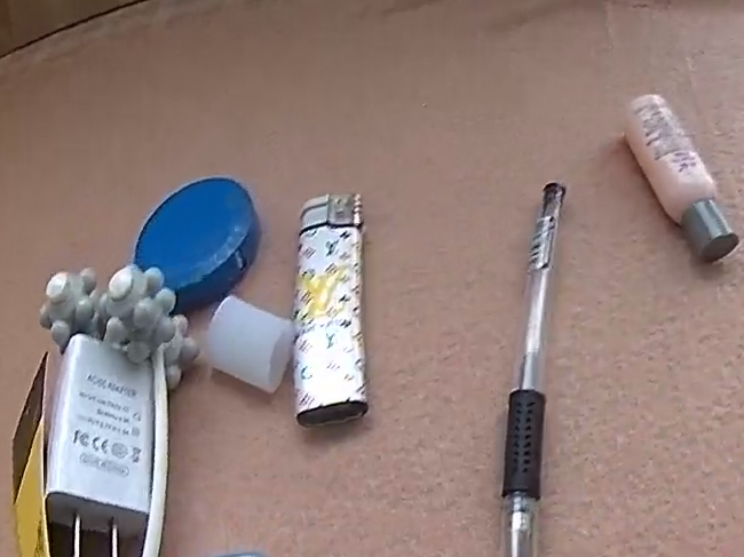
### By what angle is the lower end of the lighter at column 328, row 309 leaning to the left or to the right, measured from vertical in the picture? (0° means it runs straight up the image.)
1° to the right

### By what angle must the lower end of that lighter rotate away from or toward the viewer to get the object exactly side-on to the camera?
turn it 38° away from the viewer

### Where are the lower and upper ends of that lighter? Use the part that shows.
column 334, row 423 and column 331, row 194

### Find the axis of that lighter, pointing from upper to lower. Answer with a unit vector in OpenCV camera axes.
x=0.05, y=0.77, z=-0.63

